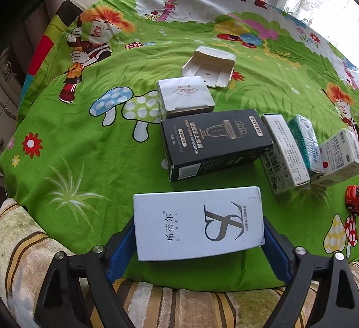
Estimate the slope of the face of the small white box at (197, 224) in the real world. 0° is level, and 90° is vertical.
2 deg
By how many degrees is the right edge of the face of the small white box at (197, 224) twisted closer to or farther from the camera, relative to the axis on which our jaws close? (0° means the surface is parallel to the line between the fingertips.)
7 deg farther
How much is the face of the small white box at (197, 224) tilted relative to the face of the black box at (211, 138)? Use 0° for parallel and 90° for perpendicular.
1 deg
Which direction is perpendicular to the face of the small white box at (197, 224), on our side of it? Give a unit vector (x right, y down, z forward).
x=0.02, y=-0.34, z=-0.94
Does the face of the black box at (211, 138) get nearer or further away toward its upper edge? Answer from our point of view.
further away
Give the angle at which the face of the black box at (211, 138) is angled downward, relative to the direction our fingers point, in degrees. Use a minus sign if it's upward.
-32
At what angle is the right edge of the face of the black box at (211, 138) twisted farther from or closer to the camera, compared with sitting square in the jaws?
8 deg farther
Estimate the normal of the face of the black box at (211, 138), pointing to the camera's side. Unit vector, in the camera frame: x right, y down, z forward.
x=0.03, y=-0.34, z=-0.94
